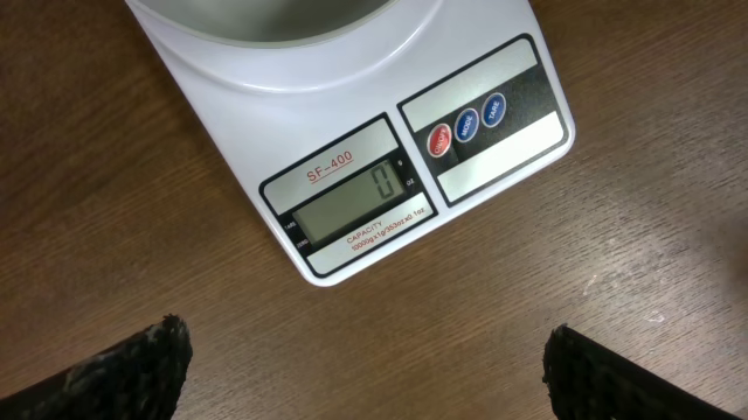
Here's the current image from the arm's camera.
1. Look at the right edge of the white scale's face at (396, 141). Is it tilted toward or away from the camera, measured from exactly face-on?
away
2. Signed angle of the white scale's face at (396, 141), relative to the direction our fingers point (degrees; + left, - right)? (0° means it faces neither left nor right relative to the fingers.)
-7
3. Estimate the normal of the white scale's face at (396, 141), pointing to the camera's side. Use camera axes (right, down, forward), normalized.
x=0.12, y=0.26, z=-0.96
